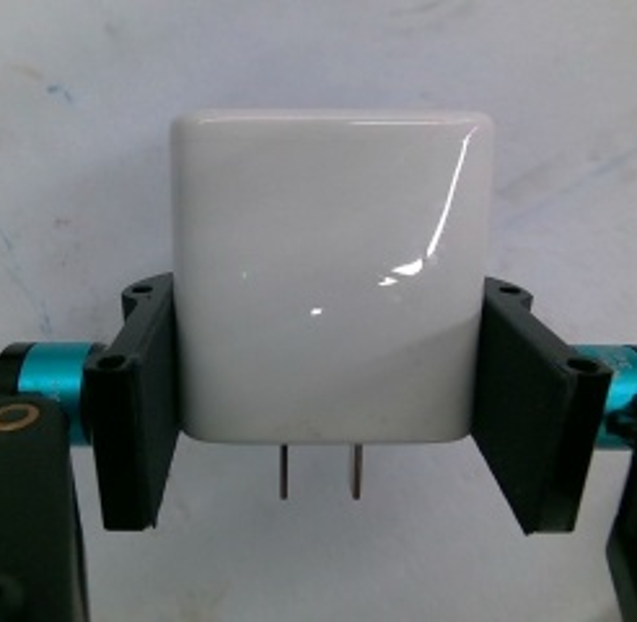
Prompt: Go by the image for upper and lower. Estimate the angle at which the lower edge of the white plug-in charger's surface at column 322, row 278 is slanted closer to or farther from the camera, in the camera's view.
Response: 8° farther

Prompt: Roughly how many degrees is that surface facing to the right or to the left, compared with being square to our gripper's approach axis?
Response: 0°

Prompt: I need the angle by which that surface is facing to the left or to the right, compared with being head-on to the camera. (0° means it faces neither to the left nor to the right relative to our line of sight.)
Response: 5° right

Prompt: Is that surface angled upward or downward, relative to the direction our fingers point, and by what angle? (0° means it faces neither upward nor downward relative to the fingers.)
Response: 6° up

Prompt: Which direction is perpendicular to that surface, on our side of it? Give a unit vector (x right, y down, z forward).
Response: (0.08, 0.19, -0.98)

